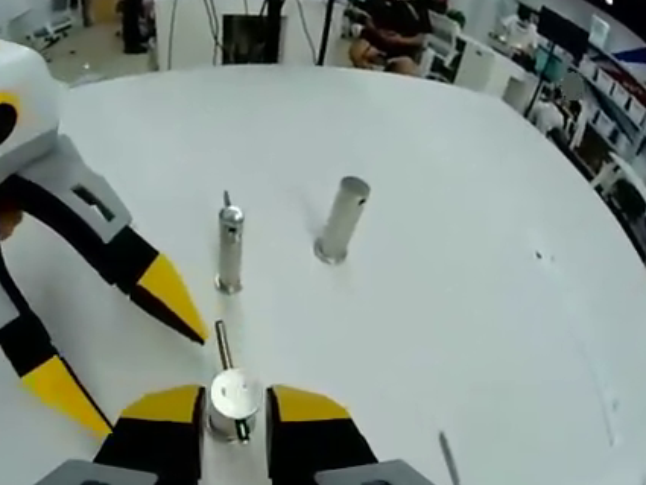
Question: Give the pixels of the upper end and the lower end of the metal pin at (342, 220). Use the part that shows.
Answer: (358, 178) and (324, 261)

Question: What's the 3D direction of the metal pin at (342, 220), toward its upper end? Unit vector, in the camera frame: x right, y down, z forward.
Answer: x=0.27, y=-0.65, z=-0.71

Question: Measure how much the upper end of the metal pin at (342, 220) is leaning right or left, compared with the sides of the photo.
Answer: right by 22 deg

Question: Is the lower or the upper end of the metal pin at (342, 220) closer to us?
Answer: upper

